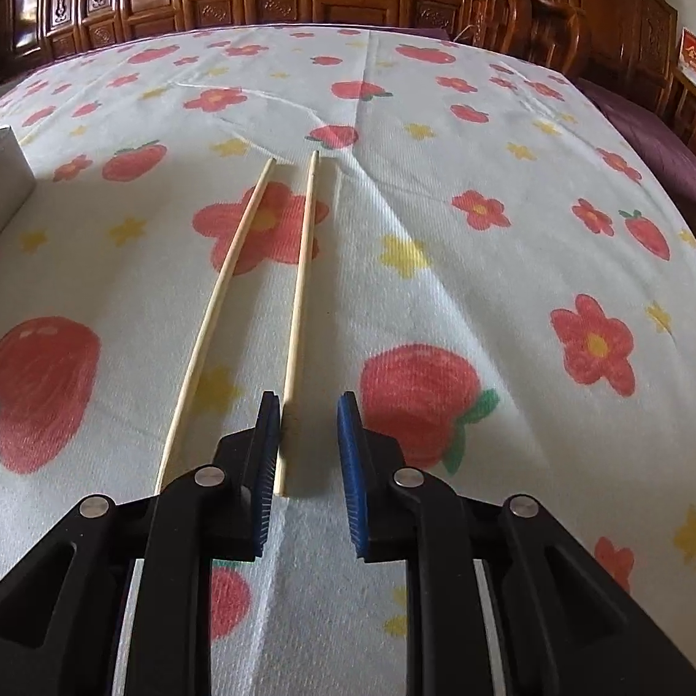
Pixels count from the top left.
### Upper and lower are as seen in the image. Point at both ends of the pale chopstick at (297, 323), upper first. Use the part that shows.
(315, 151) and (280, 495)

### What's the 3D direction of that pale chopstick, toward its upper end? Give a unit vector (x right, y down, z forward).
(0.02, -0.88, 0.47)

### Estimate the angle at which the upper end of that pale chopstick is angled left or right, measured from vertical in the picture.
Right by 6°

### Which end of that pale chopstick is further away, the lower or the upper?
The upper end

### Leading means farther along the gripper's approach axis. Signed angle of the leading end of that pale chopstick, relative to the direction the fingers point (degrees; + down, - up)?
-42

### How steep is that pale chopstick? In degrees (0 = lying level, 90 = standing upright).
1°

